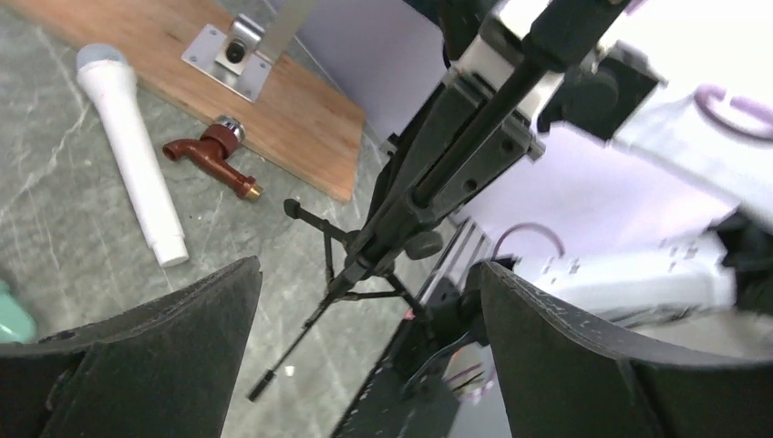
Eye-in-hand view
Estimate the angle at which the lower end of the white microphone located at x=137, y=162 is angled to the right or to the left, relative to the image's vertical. Right by 20°
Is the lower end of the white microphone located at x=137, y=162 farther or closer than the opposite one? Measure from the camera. Closer
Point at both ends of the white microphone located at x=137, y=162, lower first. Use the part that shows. x=174, y=264 and x=94, y=44
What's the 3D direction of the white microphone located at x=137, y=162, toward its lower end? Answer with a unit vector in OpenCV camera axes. [0.42, 0.89, -0.17]
